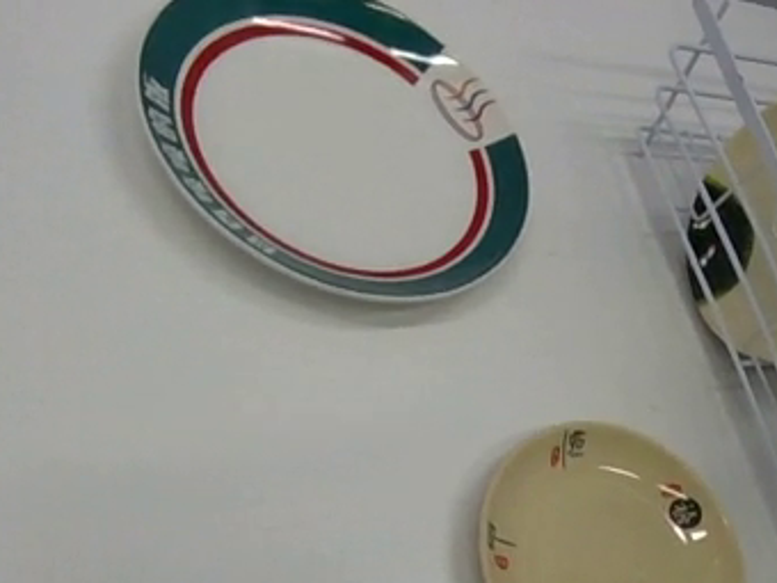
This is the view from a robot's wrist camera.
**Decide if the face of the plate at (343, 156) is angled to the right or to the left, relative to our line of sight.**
Right

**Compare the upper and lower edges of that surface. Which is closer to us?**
Lower

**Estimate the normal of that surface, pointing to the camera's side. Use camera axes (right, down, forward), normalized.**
[0.30, -0.56, -0.77]

